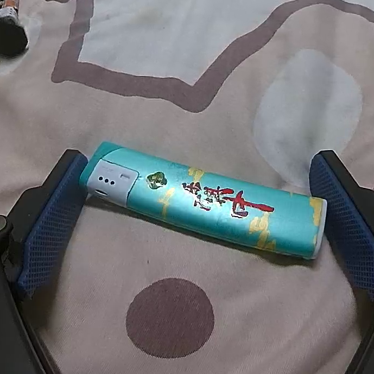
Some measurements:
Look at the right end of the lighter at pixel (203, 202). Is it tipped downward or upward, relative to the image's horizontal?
Downward.
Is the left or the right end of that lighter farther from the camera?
The left end.
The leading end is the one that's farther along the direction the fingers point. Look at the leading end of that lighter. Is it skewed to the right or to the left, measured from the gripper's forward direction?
To the left.
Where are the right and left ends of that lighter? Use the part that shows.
(324, 233) and (85, 160)
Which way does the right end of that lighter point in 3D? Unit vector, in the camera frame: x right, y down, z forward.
[0.92, 0.30, -0.23]
